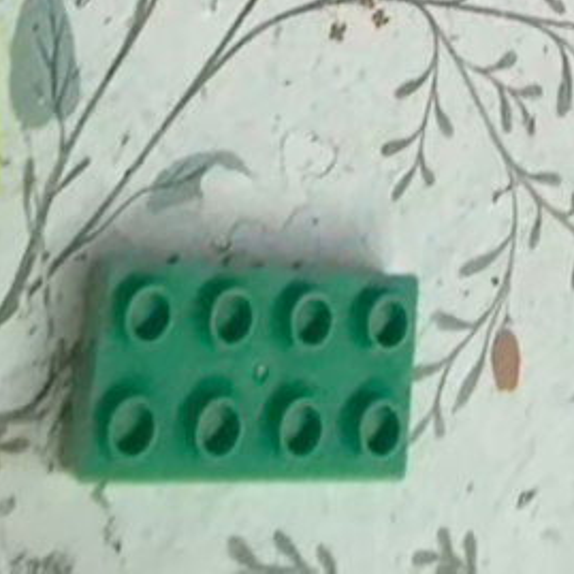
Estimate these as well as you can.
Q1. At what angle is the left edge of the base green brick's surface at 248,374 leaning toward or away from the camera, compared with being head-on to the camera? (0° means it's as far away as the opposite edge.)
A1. 17° toward the camera

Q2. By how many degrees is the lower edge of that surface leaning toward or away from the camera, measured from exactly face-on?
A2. 7° away from the camera

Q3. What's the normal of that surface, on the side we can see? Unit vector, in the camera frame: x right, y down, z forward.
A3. [0.31, 0.07, -0.95]

